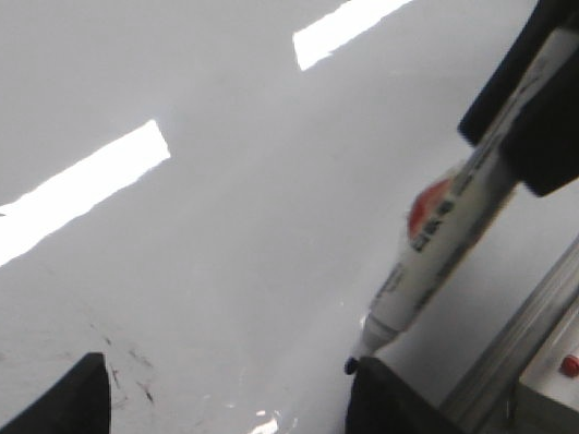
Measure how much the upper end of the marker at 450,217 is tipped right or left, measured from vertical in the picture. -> Right by 31 degrees.
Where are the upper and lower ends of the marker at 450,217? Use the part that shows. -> 564,28 and 354,378
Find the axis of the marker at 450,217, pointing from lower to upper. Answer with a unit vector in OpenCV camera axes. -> [0.42, -0.88, -0.23]
